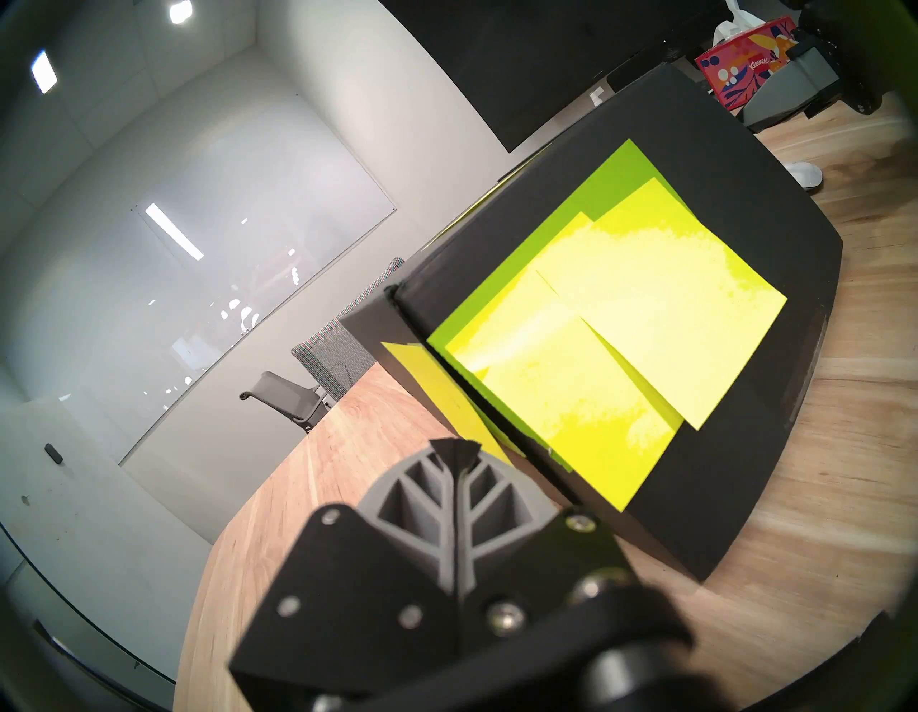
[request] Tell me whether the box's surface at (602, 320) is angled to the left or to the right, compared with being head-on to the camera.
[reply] To the right
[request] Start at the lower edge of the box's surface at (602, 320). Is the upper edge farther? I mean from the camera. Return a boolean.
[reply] True
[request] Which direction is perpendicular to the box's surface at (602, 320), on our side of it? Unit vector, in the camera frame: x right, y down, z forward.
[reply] [0.11, -0.19, -0.98]
